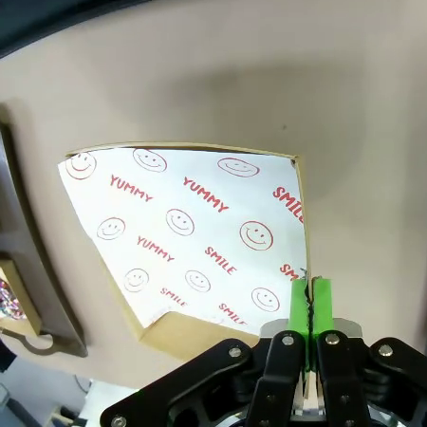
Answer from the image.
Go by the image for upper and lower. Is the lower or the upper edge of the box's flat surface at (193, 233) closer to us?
the upper edge
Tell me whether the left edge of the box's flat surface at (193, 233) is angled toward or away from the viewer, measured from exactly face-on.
away from the viewer
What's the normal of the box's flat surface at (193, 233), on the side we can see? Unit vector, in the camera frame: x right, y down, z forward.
(-0.39, 0.51, -0.77)
